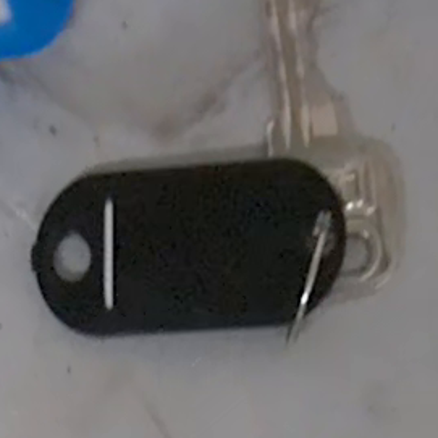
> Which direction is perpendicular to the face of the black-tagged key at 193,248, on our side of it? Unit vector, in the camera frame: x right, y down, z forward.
x=-0.08, y=-0.33, z=-0.94
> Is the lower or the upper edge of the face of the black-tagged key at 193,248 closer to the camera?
the lower edge
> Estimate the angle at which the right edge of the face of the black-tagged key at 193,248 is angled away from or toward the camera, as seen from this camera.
toward the camera by 6°
